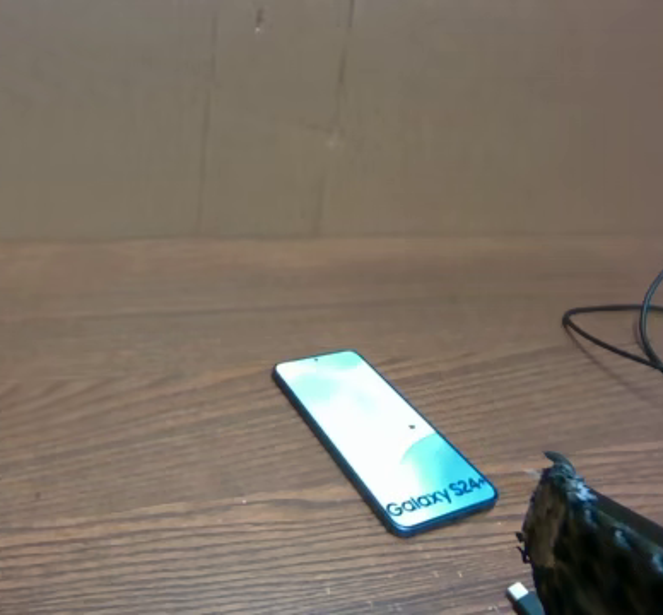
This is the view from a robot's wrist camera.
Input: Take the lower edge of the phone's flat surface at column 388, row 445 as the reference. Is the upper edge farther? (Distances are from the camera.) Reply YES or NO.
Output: YES
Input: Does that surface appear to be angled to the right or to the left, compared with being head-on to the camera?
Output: Right
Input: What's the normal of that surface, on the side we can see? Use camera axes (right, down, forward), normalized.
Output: x=0.16, y=-0.86, z=-0.48
